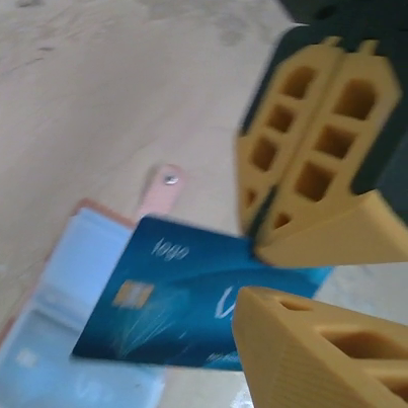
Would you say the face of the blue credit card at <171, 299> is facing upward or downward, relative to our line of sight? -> Down
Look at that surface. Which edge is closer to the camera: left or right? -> Left
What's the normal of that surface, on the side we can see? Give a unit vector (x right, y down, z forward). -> x=0.50, y=0.45, z=-0.74
